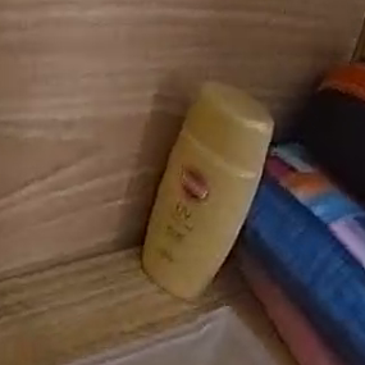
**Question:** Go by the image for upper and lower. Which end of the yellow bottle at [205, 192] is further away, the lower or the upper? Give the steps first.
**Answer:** Ends: lower [169, 294]; upper [237, 88]
Axis, upper to lower (right, down, forward): [-0.29, 0.84, 0.46]
Result: lower

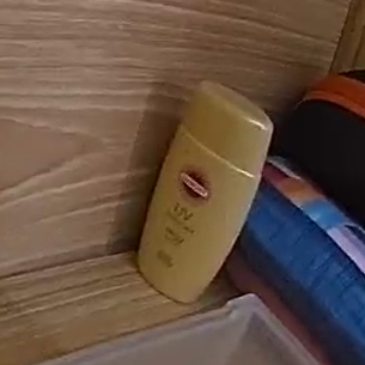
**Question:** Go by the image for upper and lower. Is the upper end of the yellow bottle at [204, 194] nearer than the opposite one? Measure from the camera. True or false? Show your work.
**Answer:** Ends: upper [242, 96]; lower [160, 292]
Axis, lower to upper (right, down, forward): [0.38, -0.84, -0.39]
Result: true

